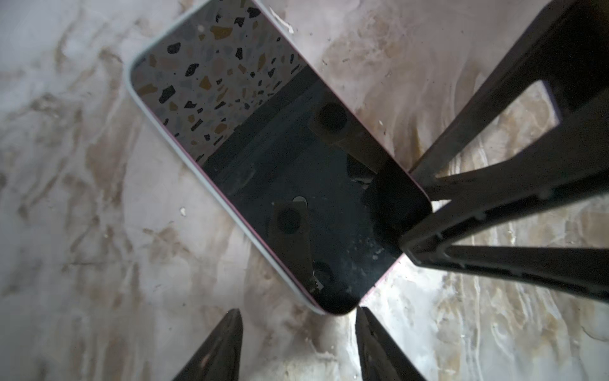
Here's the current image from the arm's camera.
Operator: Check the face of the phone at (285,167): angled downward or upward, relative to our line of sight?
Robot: Up.
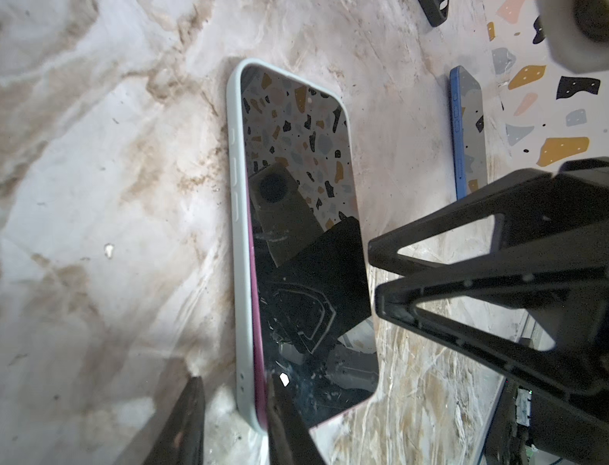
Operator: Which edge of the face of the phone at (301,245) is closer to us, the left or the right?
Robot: Left.
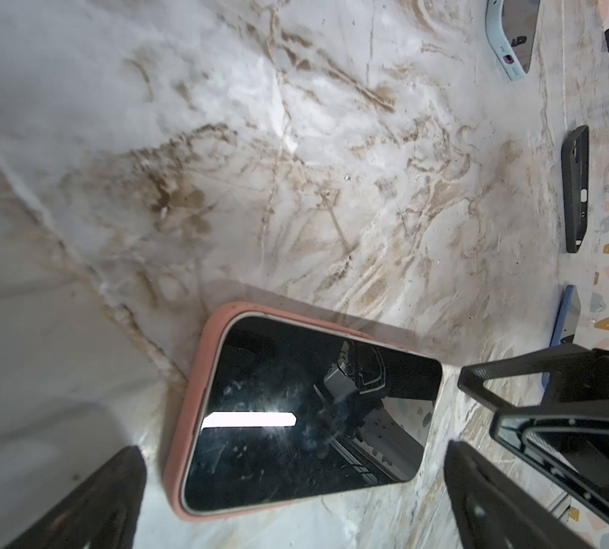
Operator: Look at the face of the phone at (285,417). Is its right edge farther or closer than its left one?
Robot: Farther.
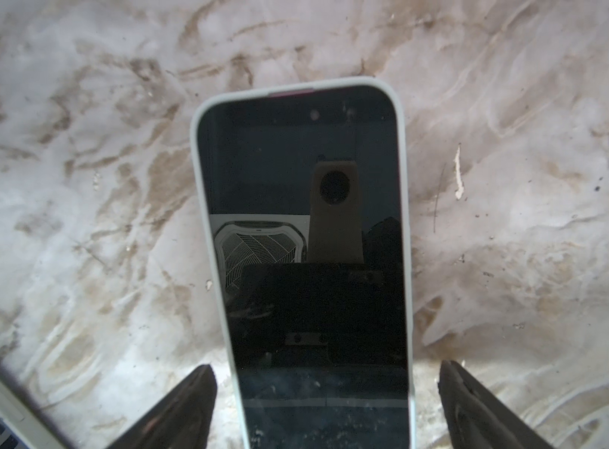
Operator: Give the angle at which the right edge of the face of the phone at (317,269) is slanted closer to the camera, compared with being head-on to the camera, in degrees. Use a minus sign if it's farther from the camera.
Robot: 4
